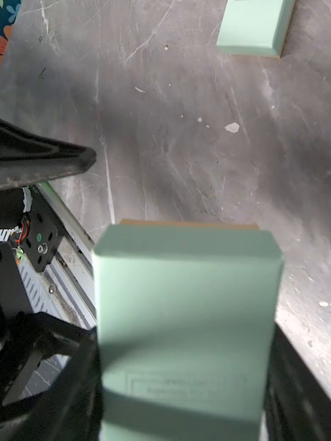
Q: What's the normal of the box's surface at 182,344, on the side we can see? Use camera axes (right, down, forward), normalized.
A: (-0.05, 0.36, -0.93)
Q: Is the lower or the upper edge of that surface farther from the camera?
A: lower
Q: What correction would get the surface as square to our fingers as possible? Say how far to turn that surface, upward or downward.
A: turn it 14° down
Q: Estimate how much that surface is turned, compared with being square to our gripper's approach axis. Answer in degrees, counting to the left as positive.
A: 1
